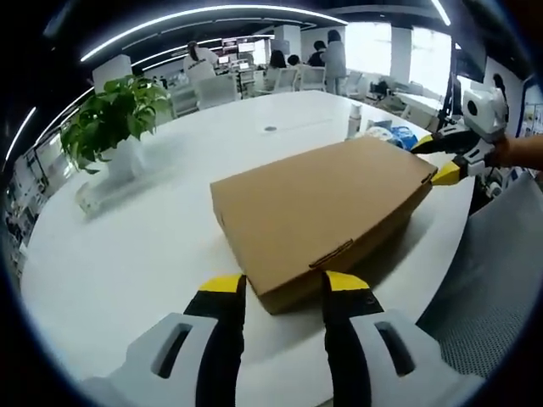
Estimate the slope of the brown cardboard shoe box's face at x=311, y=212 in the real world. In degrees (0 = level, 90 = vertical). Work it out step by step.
Normal (right, down, forward): [-0.11, -0.73, -0.67]
Up: [-0.08, -0.70, -0.71]
Result: 3°
